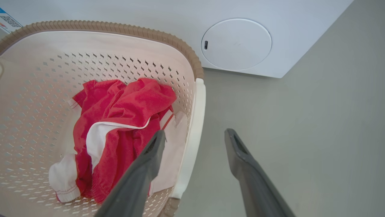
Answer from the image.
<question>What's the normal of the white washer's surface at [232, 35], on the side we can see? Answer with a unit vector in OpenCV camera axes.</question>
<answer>(-0.18, 0.94, -0.29)</answer>
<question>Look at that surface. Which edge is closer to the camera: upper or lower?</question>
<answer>upper</answer>
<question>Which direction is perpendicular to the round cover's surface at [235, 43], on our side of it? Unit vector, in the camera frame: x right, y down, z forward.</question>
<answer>(-0.17, 0.94, -0.29)</answer>
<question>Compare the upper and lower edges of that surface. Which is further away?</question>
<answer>lower</answer>
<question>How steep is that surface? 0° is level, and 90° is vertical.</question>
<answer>89°</answer>
